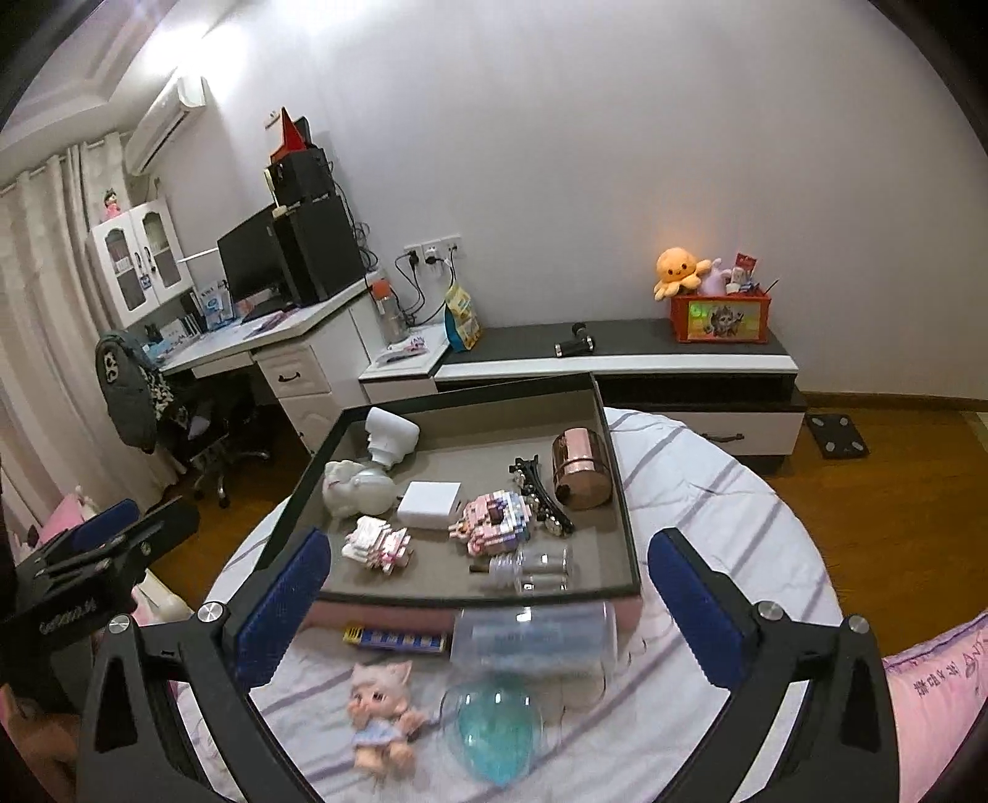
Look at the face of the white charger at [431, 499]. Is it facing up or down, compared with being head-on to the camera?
up
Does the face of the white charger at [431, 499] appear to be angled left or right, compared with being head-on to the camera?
left
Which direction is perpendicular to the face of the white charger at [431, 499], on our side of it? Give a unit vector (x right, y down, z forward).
(-0.21, -0.81, -0.54)
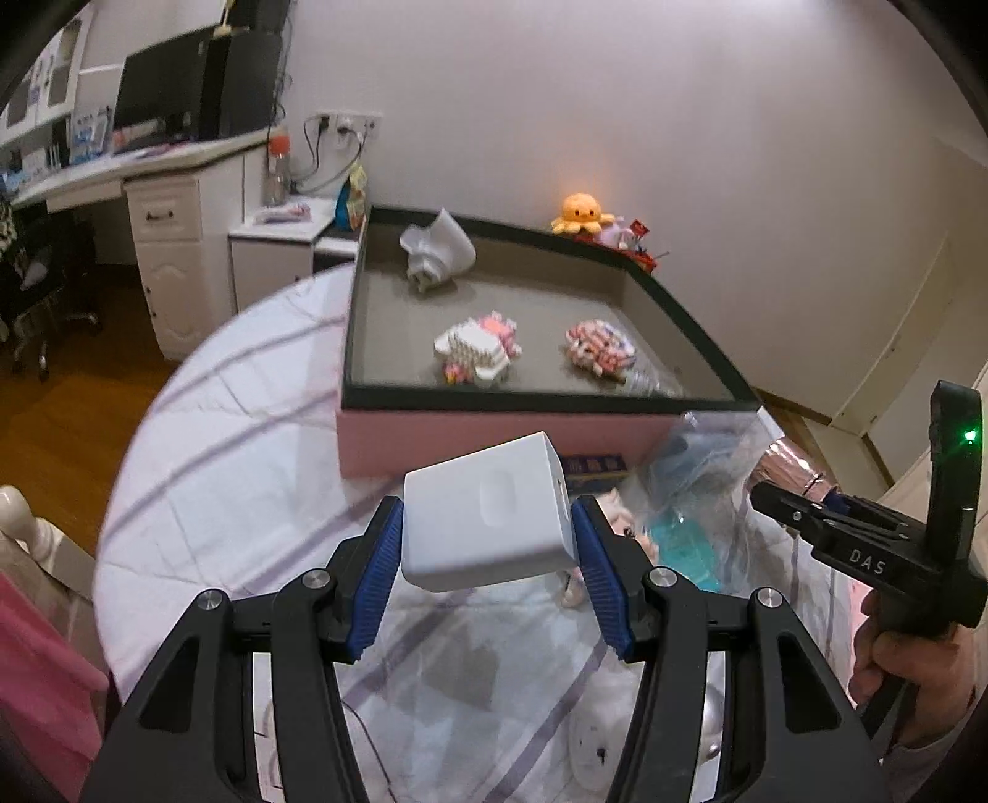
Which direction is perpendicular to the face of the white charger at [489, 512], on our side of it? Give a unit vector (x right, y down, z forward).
(-0.36, -0.59, -0.73)
